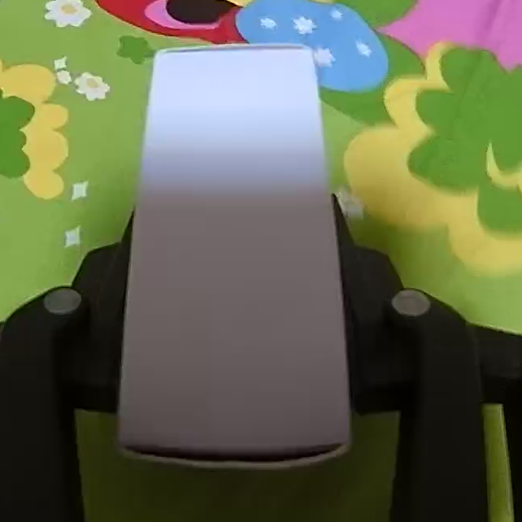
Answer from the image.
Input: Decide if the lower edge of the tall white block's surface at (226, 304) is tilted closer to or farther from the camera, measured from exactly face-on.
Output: Closer
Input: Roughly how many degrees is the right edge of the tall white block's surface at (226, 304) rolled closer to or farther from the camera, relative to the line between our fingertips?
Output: Closer by 2°
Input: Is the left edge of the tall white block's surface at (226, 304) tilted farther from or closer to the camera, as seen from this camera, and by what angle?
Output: Farther by 3°
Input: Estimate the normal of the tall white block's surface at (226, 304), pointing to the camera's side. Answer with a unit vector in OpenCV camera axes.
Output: (0.00, -0.33, -0.94)
